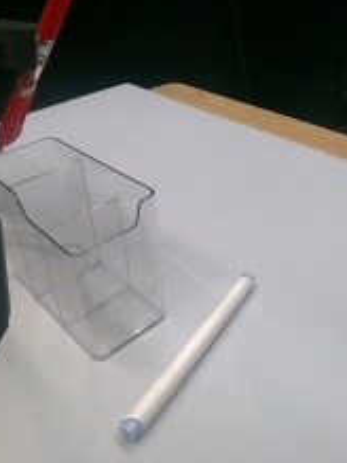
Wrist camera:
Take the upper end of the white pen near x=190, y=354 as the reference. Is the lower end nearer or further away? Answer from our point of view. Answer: nearer
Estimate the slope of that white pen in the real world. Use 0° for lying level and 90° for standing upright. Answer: 1 deg
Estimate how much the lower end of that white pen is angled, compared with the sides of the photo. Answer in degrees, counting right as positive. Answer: -38
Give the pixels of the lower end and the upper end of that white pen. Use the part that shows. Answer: x=124, y=437 and x=252, y=276
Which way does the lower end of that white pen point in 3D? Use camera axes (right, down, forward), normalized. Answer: x=-0.55, y=0.49, z=-0.68
